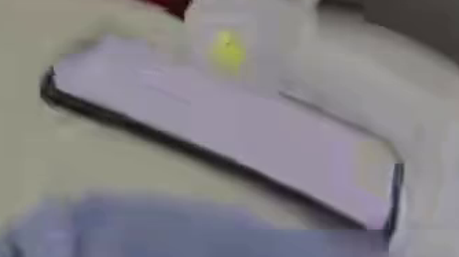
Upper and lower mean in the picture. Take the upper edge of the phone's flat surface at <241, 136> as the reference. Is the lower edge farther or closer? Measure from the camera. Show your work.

Normal (right, down, forward): x=0.33, y=-0.85, z=-0.42
Result: closer

